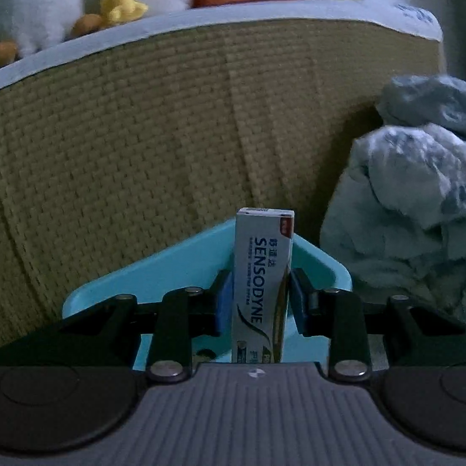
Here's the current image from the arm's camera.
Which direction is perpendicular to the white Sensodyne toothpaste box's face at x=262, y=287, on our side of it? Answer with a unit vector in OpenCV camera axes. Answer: [-0.13, 0.14, -0.98]
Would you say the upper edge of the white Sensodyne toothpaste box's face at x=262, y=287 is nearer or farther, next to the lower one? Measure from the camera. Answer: Nearer.
